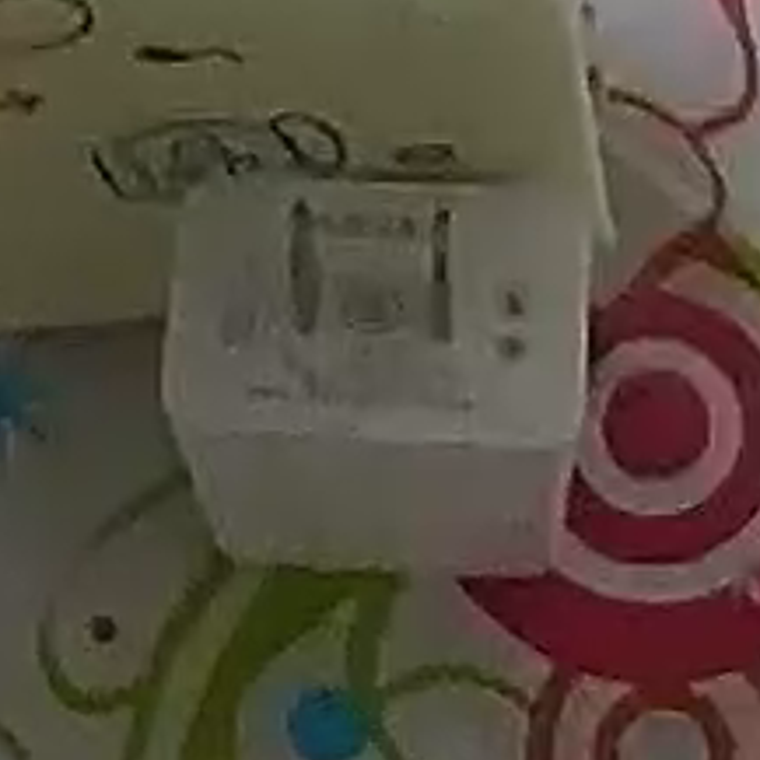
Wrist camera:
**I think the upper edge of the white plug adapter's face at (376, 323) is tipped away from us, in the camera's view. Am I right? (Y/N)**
Y

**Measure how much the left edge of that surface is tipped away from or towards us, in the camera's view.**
Away by 2°.

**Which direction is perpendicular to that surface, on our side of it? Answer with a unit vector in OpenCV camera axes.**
(-0.04, -0.32, -0.95)

